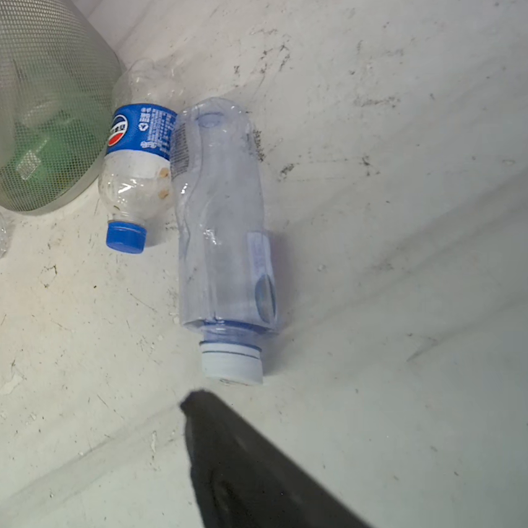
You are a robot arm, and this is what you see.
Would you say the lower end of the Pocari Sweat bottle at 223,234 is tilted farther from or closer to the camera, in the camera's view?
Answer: closer to the camera
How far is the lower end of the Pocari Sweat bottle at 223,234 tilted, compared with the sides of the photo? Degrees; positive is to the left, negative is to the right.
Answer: -3
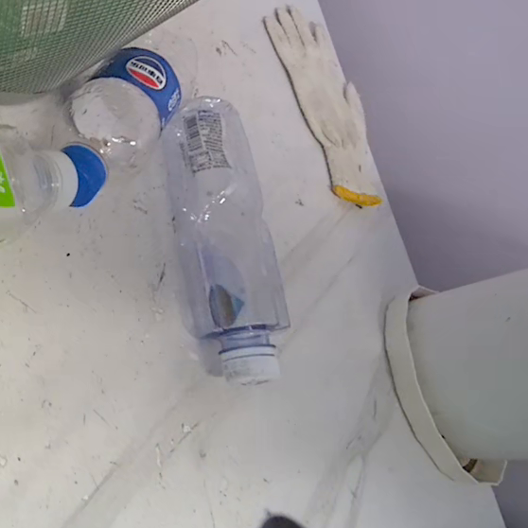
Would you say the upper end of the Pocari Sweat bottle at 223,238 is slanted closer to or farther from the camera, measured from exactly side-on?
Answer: farther from the camera
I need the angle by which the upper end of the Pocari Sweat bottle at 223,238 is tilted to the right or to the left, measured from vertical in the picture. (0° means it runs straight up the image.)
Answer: 12° to the left
